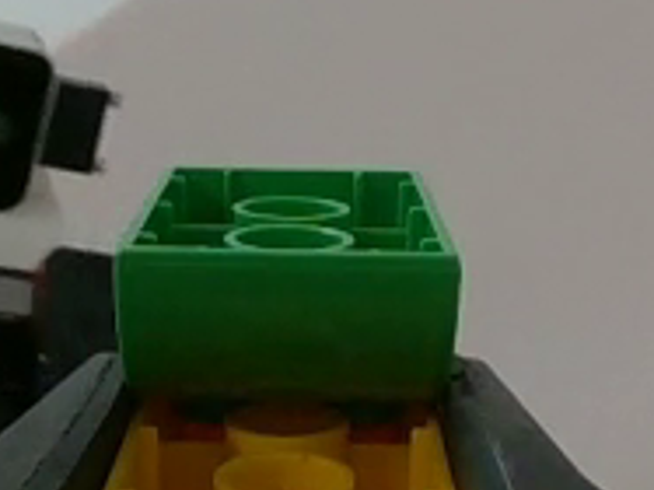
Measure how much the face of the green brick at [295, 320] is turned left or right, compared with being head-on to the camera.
left by 1 deg
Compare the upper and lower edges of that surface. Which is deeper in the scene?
lower
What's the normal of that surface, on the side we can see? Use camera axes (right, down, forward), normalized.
x=0.00, y=0.23, z=-0.97
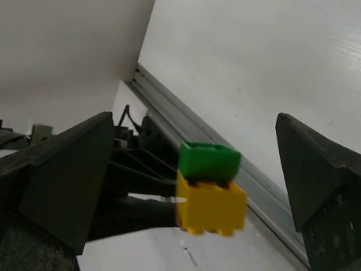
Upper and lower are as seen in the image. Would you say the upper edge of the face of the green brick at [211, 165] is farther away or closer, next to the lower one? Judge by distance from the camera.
closer
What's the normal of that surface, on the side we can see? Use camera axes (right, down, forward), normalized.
x=0.03, y=0.33, z=-0.95
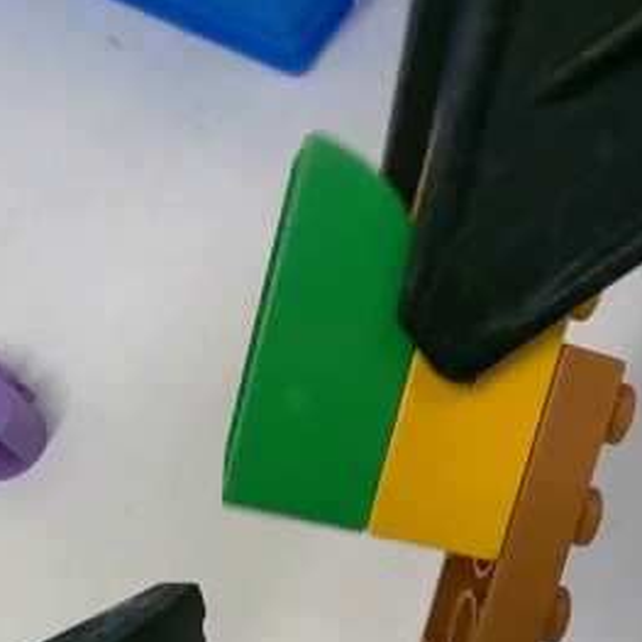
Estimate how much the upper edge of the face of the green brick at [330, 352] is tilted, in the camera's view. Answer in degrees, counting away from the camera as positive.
-6
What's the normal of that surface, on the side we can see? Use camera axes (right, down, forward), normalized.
x=0.10, y=0.07, z=-0.99
